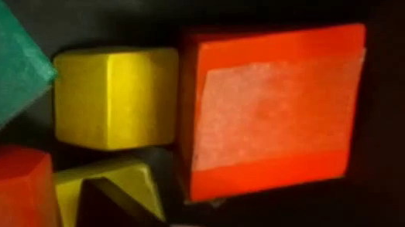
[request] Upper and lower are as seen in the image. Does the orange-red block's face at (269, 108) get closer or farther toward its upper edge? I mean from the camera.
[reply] closer
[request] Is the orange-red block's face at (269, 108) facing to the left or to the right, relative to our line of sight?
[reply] to the right
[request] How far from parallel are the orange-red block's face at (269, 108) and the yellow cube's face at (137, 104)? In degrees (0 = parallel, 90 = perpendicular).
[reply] 1°
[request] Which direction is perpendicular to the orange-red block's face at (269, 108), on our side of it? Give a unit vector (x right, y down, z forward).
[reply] (0.51, 0.18, -0.84)
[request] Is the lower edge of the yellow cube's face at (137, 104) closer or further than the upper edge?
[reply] further
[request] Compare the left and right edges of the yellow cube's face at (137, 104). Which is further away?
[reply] the right edge
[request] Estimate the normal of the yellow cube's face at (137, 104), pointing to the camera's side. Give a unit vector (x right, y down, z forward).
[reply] (0.52, 0.18, -0.83)
